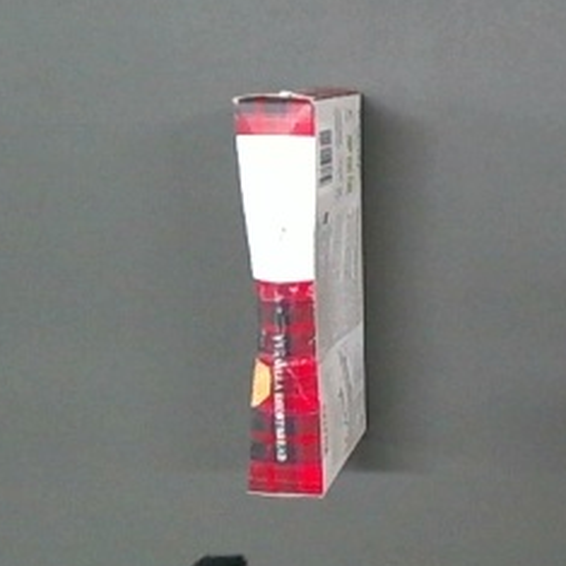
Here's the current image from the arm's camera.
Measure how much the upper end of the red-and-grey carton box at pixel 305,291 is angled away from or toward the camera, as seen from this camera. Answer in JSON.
{"direction": "toward", "degrees": 15}

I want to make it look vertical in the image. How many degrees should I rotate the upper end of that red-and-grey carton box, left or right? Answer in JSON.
{"turn": "right", "degrees": 3}

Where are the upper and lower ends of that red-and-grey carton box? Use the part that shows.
294,89 and 317,495

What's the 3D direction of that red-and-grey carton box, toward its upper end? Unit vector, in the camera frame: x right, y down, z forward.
(-0.06, -0.97, -0.23)

